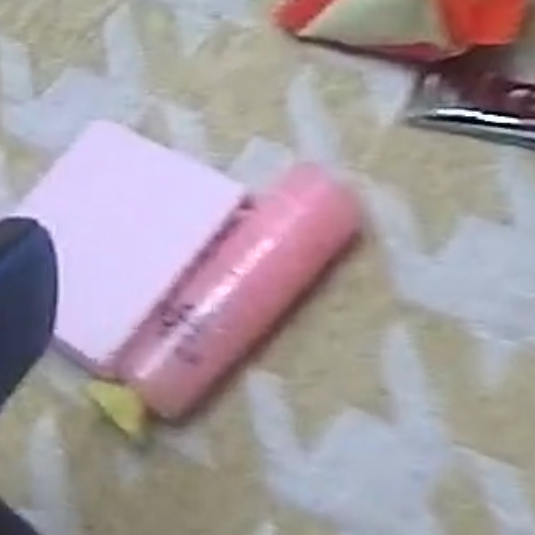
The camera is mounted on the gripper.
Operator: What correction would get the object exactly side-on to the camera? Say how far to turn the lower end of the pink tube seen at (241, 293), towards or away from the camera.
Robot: turn it away from the camera by 12 degrees
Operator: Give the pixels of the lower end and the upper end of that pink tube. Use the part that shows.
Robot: (140, 402) and (340, 183)
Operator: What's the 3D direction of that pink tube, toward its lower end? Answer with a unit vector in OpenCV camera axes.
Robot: (-0.65, 0.72, -0.23)
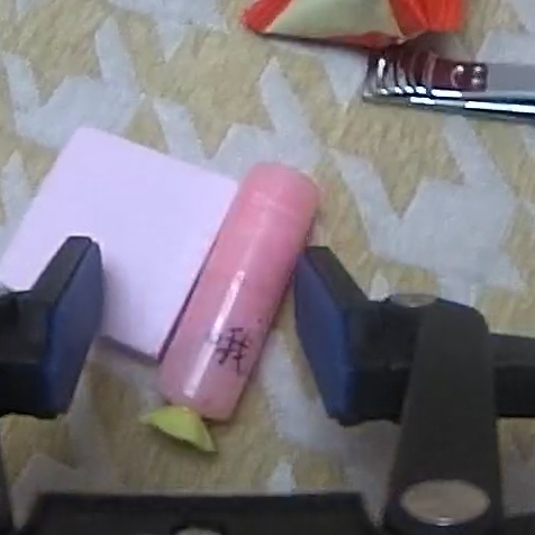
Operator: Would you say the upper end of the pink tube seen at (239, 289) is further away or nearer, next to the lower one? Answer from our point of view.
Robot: further away
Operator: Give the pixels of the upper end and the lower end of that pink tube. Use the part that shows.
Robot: (291, 168) and (185, 409)
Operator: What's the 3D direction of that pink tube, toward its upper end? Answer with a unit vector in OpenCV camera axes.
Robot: (0.38, -0.91, 0.18)
